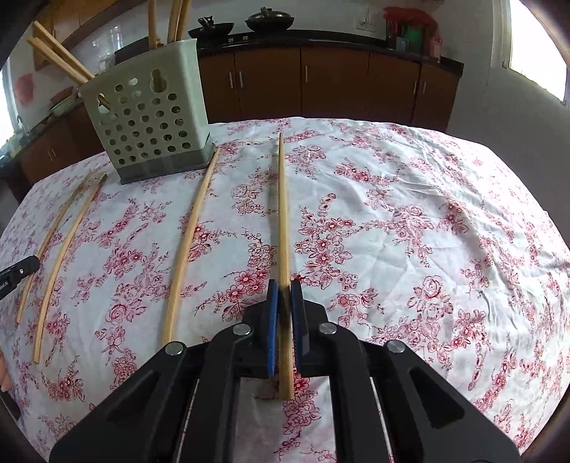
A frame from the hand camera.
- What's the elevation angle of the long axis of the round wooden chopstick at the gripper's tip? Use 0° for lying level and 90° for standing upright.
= 0°
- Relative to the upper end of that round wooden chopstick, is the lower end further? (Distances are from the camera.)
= nope
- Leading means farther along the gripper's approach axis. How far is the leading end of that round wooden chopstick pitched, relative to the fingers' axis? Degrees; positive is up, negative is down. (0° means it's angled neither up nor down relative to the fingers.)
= 34
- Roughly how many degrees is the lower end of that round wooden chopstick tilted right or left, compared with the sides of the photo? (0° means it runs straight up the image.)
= 1° right
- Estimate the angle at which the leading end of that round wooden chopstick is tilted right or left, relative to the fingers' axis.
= 2° left
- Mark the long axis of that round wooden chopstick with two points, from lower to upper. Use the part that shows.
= 287,400 and 281,132
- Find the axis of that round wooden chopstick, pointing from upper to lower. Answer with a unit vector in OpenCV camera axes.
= [0.02, 0.76, -0.65]
